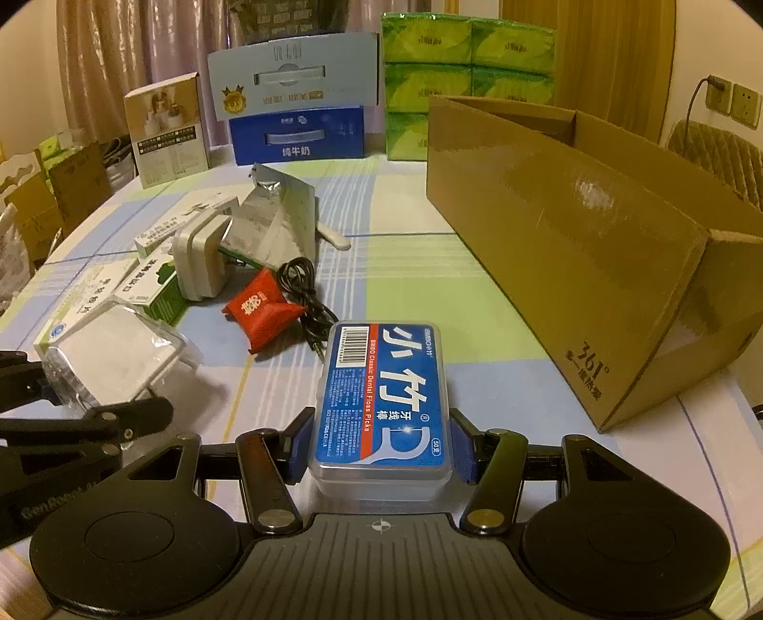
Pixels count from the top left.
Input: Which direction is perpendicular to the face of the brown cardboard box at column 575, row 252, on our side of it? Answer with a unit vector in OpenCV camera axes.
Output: [-0.97, 0.18, -0.14]
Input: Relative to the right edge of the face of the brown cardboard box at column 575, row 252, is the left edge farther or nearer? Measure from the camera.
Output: Farther.
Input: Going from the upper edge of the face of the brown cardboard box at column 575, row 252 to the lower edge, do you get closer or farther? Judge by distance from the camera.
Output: Farther.
